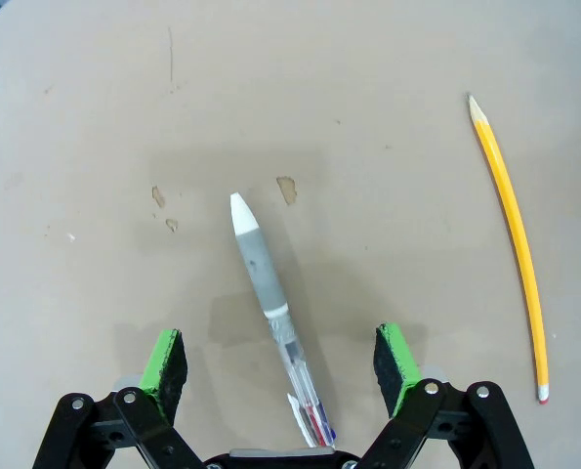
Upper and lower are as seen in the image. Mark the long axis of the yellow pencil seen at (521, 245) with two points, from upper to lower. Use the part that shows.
(468, 94) and (543, 403)

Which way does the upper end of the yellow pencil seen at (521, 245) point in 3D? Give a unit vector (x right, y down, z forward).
[-0.42, -0.90, -0.12]

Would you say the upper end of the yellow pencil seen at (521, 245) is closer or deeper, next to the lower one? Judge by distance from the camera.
closer

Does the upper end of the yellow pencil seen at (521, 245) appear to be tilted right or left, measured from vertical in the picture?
left

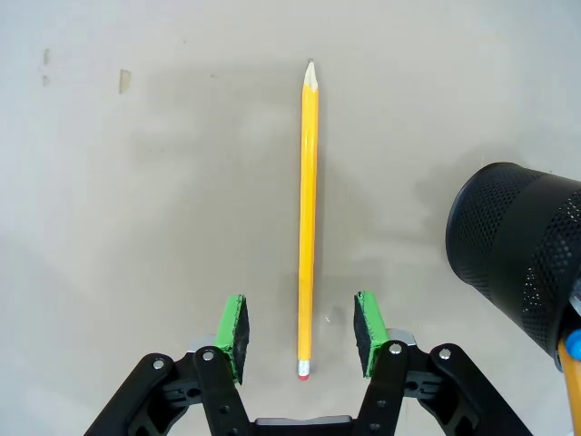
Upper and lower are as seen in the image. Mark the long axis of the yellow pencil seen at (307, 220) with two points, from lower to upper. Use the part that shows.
(302, 380) and (310, 60)

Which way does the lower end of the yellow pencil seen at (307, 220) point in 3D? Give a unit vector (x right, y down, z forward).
[-0.01, 0.97, 0.25]

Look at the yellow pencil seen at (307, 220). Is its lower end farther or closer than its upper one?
farther

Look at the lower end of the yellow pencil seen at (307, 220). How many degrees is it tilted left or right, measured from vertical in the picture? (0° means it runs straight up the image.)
2° left

